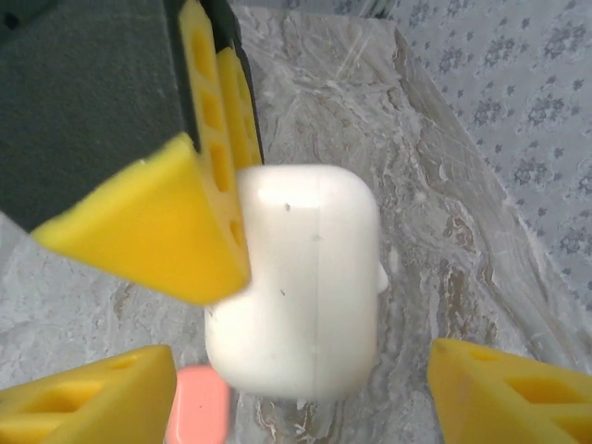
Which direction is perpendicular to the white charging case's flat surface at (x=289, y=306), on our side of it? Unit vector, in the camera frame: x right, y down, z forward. [-0.06, 0.14, -0.99]
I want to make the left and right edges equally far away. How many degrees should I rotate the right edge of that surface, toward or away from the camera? Turn it away from the camera by 5 deg.
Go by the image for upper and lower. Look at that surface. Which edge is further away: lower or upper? Lower.
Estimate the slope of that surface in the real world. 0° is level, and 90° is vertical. 43 deg.
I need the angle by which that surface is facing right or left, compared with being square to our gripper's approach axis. Left by 3 deg.
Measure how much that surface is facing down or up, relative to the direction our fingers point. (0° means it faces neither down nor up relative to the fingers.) Up by 18 deg.
